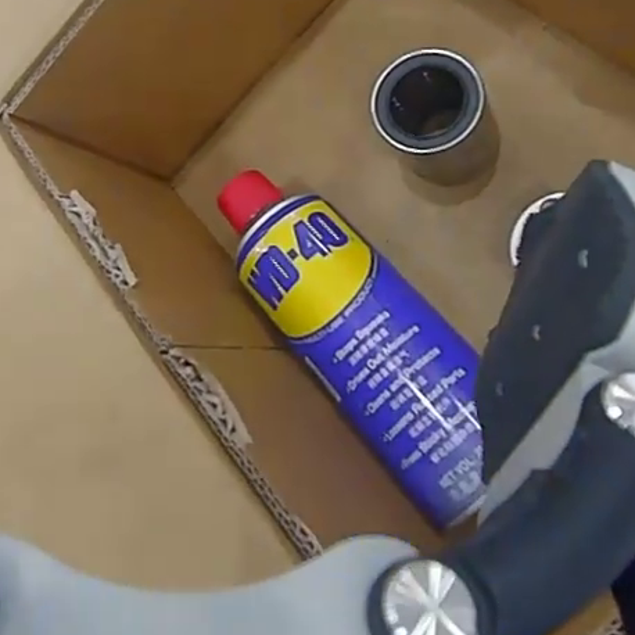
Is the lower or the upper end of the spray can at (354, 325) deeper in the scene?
upper

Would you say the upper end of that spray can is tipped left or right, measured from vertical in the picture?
left

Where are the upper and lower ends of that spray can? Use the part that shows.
(238, 175) and (489, 501)

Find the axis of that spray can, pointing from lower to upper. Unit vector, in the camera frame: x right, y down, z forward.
[-0.58, -0.78, 0.25]

